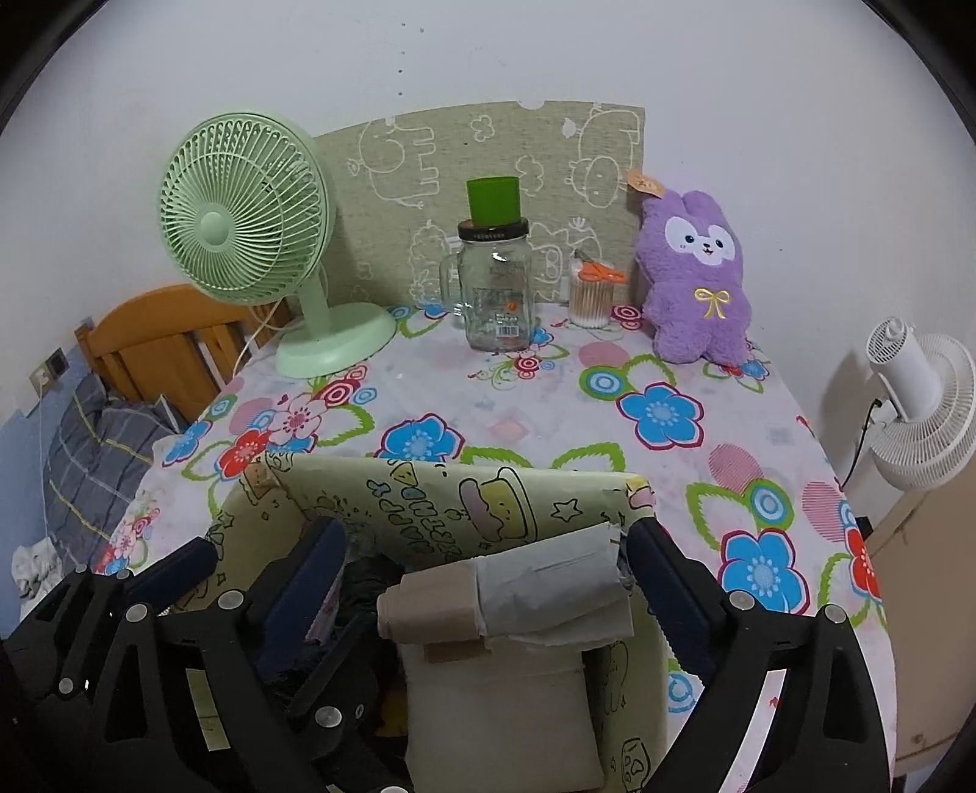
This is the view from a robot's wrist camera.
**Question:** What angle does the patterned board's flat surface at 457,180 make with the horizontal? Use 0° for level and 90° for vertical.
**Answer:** 89 degrees

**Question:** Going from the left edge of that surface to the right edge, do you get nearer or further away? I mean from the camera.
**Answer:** nearer

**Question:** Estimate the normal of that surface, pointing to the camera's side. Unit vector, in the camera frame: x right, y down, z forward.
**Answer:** (-0.14, 0.61, -0.78)

